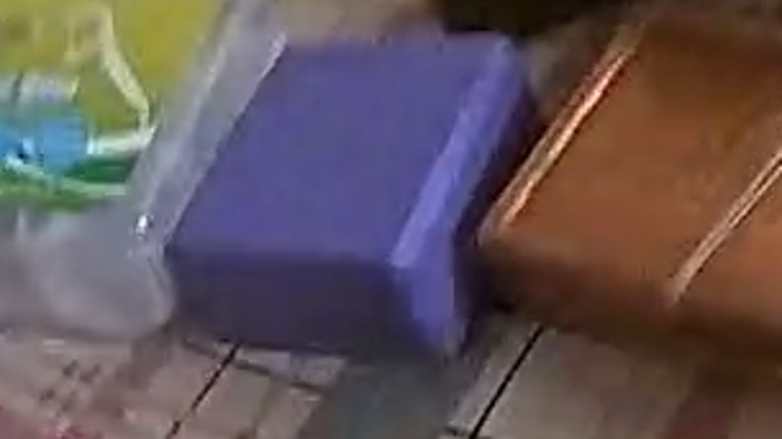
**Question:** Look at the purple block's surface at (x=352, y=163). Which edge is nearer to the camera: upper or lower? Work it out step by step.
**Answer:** Normal (right, down, forward): [-0.37, -0.68, -0.64]
Result: The lower edge

